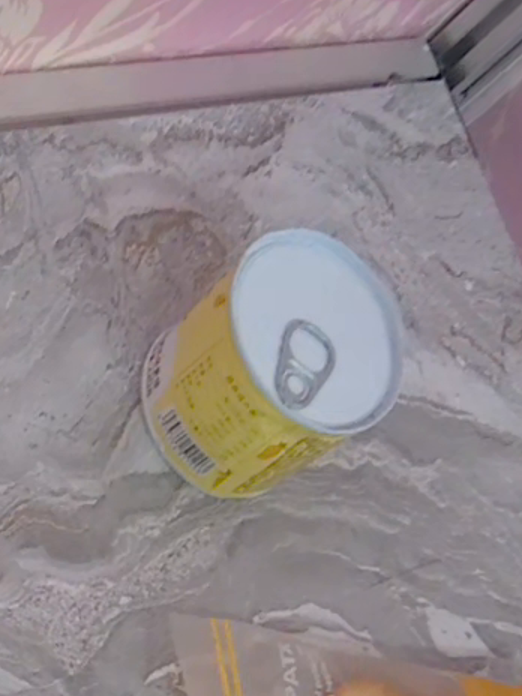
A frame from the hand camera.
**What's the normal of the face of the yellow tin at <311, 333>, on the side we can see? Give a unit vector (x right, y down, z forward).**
x=0.58, y=-0.43, z=-0.69

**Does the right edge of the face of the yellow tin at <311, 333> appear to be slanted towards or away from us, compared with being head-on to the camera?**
Away.

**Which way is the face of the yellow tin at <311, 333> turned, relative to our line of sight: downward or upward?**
Up.

